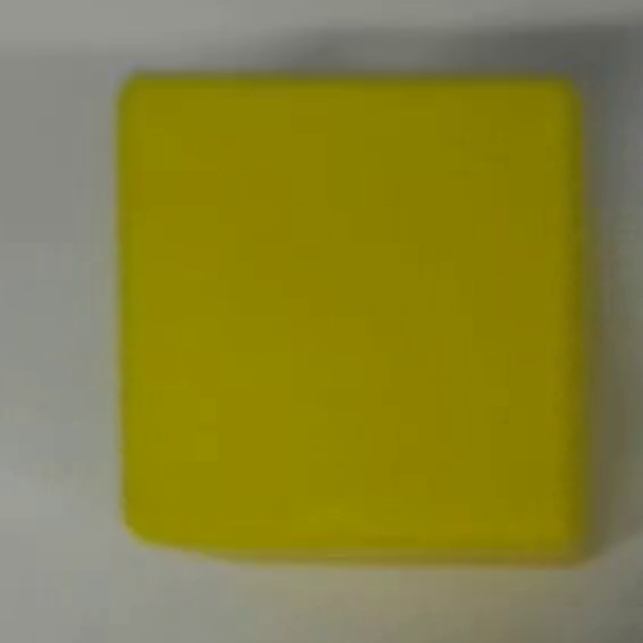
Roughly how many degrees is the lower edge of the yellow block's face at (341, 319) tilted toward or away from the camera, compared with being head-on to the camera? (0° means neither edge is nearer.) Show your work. Normal (right, down, forward): [-0.20, -0.20, -0.96]
Result: toward by 12°
